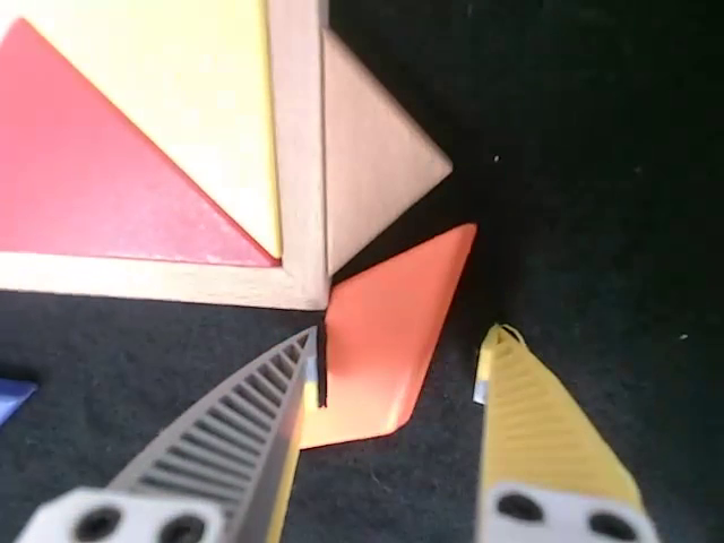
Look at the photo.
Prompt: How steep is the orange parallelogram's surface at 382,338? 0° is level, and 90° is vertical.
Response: 3 degrees

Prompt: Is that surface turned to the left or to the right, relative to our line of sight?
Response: left

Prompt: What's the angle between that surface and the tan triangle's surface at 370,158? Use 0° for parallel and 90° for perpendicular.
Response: 6 degrees

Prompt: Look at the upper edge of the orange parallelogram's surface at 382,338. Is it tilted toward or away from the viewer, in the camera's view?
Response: toward

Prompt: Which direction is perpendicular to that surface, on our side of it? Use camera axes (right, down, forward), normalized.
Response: x=-0.18, y=0.36, z=-0.92

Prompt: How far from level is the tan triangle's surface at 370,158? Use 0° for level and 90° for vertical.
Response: 3 degrees

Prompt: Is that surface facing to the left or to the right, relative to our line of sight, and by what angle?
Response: left by 5 degrees

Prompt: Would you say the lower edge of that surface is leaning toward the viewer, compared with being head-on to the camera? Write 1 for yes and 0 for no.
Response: 0

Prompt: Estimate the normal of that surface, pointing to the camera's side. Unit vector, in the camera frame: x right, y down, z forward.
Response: x=-0.09, y=0.41, z=-0.91

